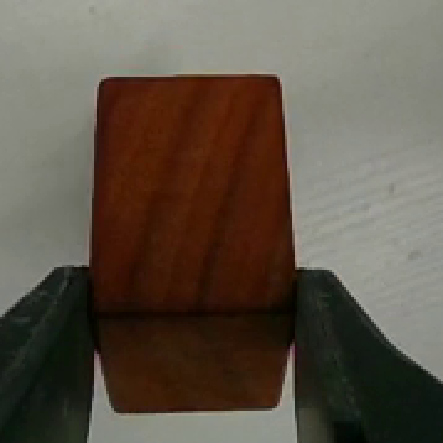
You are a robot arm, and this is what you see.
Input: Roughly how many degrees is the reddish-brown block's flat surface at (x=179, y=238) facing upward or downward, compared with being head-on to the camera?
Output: upward by 11 degrees
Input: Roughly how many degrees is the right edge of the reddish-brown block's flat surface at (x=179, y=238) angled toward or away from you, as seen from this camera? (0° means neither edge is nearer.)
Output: away from me by 1 degree
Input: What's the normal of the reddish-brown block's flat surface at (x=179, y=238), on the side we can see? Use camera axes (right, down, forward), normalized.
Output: x=0.06, y=-0.20, z=-0.98
